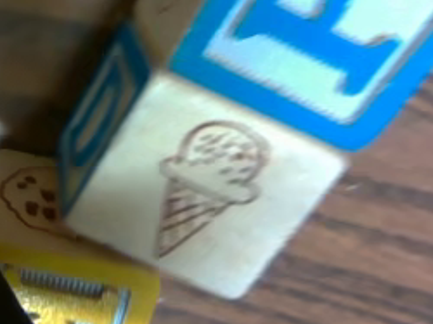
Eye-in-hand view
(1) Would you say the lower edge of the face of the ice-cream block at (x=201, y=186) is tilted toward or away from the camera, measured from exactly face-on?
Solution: away from the camera
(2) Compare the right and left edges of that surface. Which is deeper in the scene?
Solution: the right edge
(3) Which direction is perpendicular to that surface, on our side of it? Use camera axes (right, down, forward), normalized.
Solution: (0.23, 0.51, -0.83)
